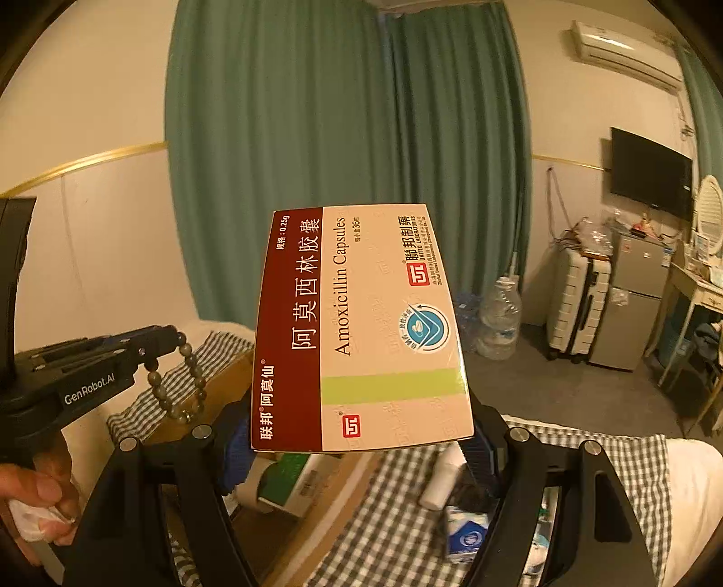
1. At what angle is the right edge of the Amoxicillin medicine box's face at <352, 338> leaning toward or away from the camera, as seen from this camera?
Toward by 3°
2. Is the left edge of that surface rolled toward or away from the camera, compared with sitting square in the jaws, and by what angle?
Away by 2°
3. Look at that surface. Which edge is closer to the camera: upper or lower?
Lower
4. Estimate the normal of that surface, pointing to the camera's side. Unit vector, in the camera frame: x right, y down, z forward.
(-0.03, -0.48, -0.88)
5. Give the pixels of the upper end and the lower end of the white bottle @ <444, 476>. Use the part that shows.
<457, 442> and <430, 510>
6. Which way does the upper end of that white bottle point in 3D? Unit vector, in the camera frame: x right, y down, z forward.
(0.45, -0.59, 0.67)
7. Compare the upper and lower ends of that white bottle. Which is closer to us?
Lower
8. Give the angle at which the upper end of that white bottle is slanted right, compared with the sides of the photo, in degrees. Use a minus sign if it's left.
22
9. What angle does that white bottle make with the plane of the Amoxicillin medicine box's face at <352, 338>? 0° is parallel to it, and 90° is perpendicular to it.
18°
